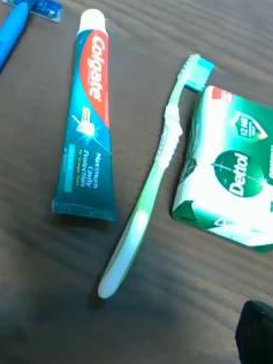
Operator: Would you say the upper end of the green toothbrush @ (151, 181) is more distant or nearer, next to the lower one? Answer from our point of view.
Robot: More distant.
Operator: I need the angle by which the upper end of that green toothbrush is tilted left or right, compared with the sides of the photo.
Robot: 19° right.
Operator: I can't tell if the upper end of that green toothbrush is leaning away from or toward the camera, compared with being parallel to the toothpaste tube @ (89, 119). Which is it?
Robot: Away.
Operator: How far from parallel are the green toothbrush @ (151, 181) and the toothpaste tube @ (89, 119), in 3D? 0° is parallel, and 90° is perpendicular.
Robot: 22°.
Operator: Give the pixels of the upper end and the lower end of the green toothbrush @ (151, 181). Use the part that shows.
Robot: (194, 53) and (111, 301)
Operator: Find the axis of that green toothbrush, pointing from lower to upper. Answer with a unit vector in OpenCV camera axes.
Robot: [0.27, -0.77, 0.58]
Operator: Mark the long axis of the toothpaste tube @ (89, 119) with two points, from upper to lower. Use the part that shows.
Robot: (92, 9) and (86, 218)
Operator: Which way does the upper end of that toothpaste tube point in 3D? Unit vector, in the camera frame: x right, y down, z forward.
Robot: [-0.02, -0.92, 0.39]
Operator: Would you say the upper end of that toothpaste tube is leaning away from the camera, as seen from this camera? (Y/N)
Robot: Y
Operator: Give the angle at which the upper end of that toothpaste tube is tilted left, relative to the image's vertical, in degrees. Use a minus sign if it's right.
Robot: -2
